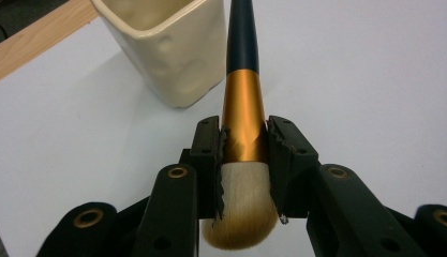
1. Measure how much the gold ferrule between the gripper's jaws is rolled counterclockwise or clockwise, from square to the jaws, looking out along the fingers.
Counterclockwise by 1 degree.
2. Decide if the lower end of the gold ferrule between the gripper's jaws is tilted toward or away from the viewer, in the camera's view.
Toward the viewer.
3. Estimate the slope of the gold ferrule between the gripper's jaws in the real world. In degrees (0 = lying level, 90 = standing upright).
2 degrees.
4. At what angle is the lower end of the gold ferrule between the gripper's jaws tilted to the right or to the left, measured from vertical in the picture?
To the right by 3 degrees.
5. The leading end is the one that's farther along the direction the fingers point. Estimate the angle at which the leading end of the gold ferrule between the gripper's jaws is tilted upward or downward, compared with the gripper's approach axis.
Upward by 47 degrees.
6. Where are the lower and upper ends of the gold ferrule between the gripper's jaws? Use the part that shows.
(247, 164) and (241, 69)
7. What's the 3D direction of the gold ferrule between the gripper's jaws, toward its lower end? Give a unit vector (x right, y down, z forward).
x=0.01, y=0.90, z=-0.43
